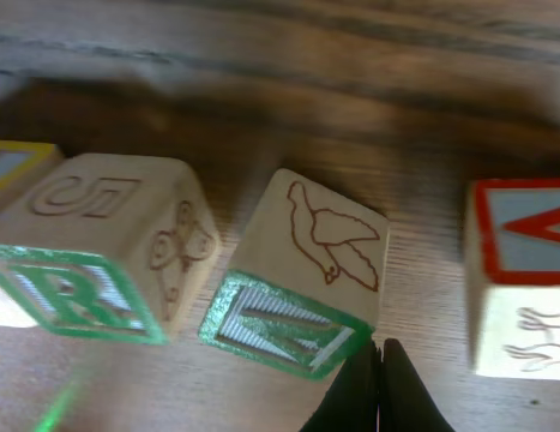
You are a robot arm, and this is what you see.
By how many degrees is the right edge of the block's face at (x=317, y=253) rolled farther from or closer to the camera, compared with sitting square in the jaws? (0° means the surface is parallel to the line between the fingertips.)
Farther from the camera by 24°

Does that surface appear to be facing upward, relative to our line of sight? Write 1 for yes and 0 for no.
1

